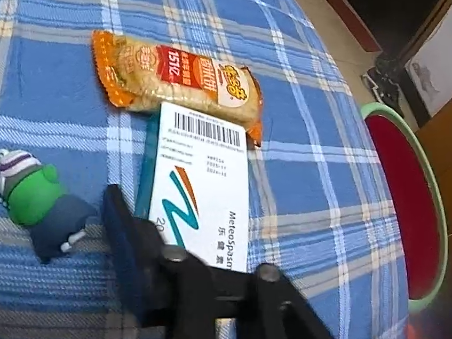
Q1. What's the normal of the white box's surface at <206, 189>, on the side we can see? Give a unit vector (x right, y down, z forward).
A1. [0.54, -0.41, -0.73]

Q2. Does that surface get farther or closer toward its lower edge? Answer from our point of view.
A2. Closer.

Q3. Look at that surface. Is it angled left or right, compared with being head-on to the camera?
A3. Right.

